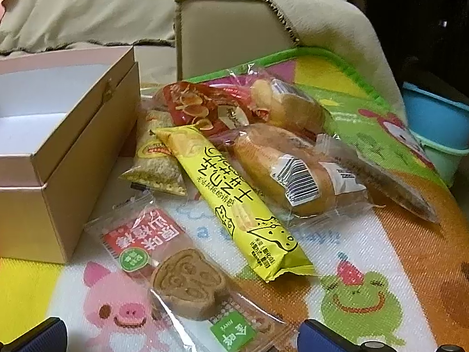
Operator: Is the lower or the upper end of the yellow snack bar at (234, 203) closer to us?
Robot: the lower end
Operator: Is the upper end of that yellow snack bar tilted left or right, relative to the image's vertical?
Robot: left
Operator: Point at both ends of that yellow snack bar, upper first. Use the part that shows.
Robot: (167, 121) and (298, 287)
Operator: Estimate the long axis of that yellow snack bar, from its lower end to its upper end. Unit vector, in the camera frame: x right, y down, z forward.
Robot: (-0.54, -0.63, 0.55)
